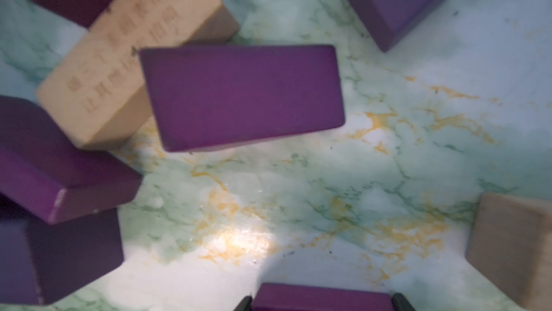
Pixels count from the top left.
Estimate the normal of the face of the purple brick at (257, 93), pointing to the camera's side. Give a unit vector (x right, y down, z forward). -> [0.05, -0.02, -1.00]
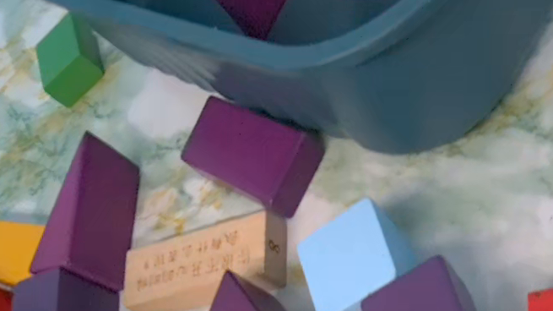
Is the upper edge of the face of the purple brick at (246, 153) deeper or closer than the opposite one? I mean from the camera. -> Deeper.
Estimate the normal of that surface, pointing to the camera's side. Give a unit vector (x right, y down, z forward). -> [-0.52, -0.52, -0.68]
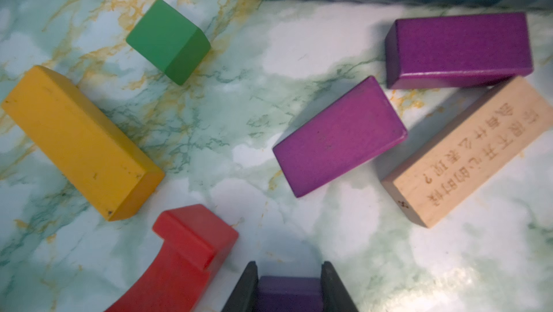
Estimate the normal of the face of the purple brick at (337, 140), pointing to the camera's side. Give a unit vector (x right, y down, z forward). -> [-0.38, 0.09, -0.92]
